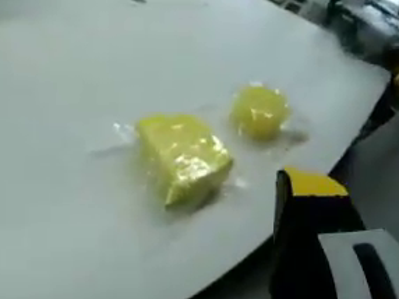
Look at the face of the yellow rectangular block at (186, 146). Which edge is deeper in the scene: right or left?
right
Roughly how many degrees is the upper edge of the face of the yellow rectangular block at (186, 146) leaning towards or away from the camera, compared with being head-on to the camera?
43° away
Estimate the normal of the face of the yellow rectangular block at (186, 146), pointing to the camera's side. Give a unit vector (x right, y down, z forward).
x=0.35, y=-0.64, z=-0.68
